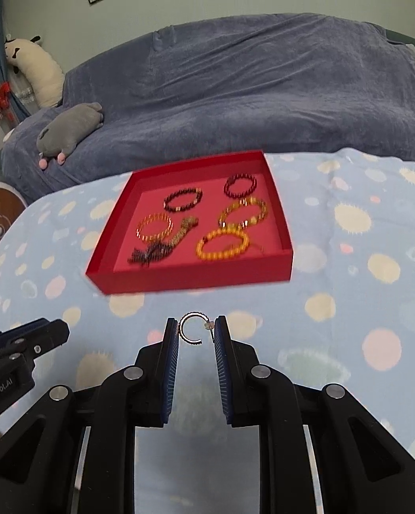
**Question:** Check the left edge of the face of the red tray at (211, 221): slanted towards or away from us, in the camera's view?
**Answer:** Away

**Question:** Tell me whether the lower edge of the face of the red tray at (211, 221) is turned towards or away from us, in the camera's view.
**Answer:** Towards

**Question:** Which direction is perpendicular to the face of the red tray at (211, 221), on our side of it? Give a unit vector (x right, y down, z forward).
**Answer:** x=-0.20, y=-0.64, z=-0.74

